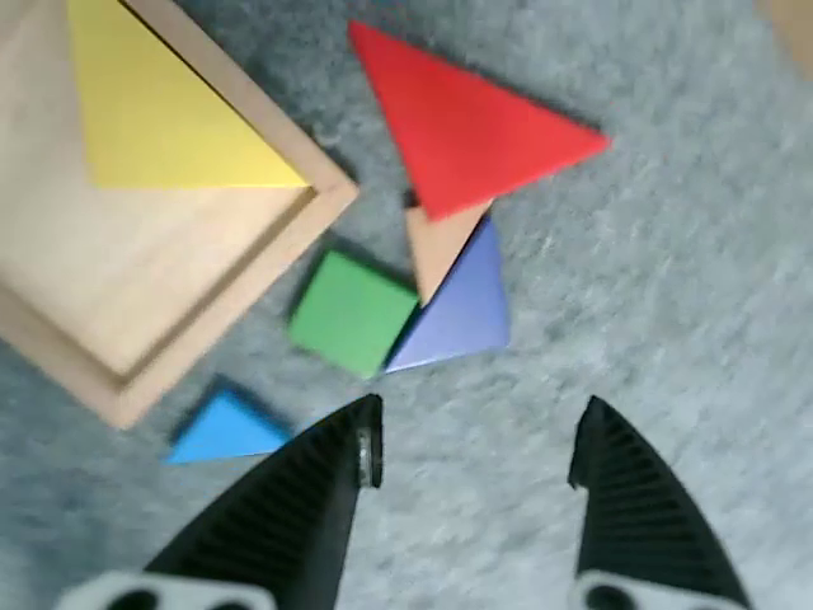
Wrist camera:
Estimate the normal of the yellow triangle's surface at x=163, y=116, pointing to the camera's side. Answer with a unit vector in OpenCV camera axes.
x=0.06, y=0.20, z=-0.98
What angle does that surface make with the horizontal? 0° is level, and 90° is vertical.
2°.
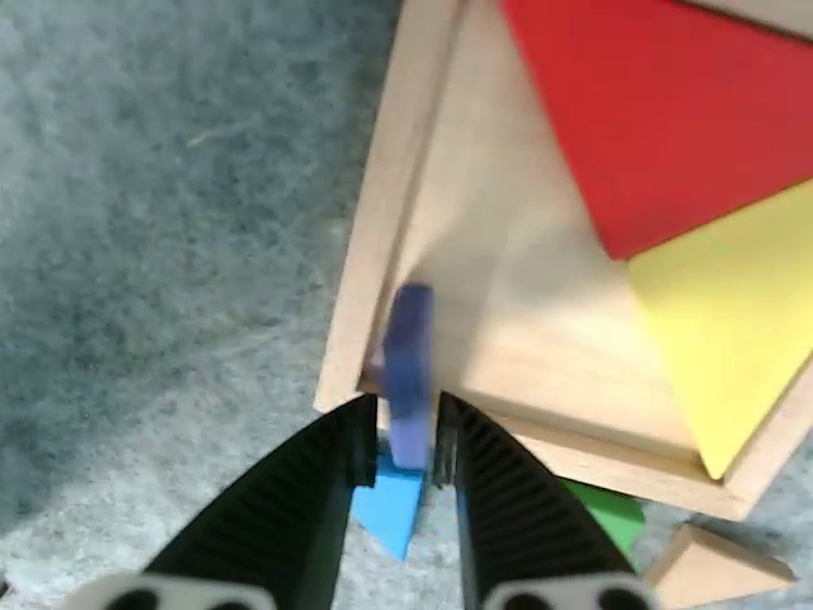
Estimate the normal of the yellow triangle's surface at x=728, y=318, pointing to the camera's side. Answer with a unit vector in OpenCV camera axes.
x=-0.08, y=0.43, z=-0.90
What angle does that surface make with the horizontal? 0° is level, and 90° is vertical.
1°.
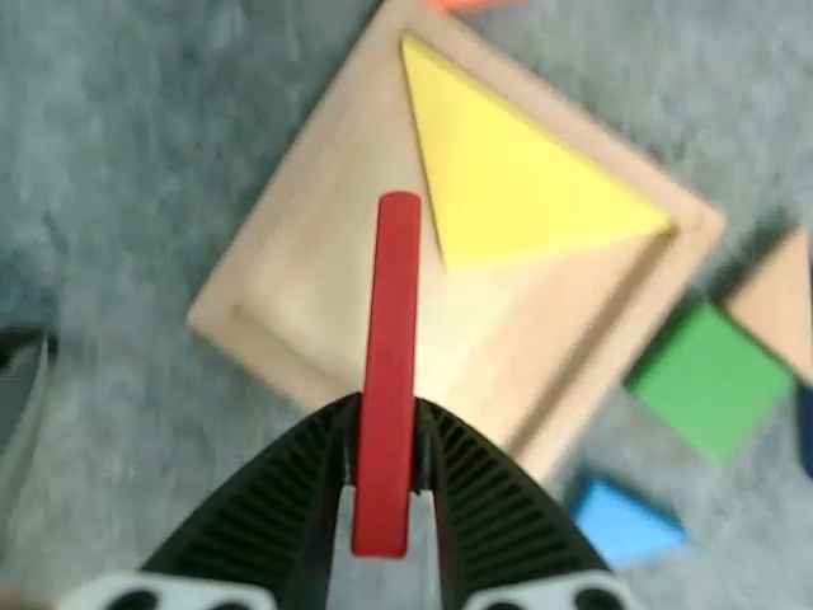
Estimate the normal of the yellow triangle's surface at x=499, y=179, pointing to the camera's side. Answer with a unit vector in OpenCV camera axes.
x=-0.11, y=0.04, z=-0.99
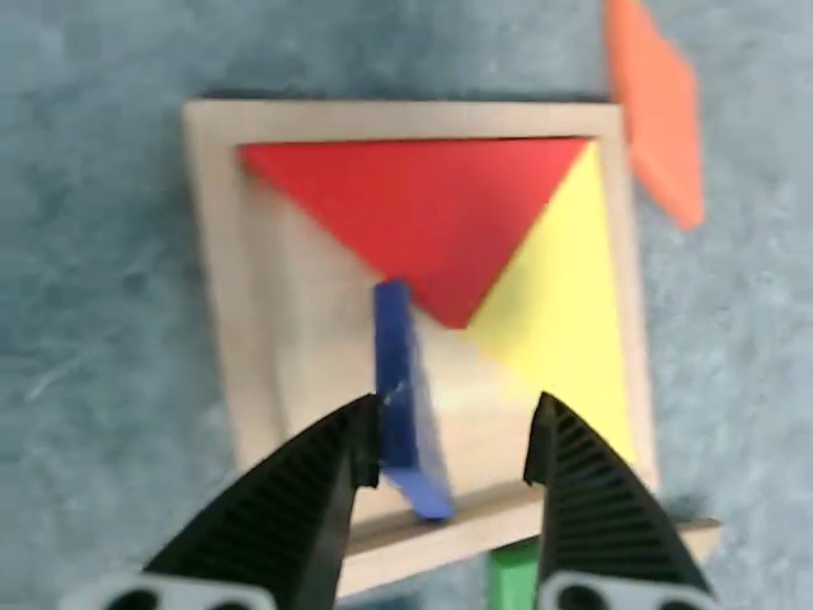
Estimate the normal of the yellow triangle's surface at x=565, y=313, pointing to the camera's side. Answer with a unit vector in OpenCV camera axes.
x=0.37, y=0.00, z=-0.93
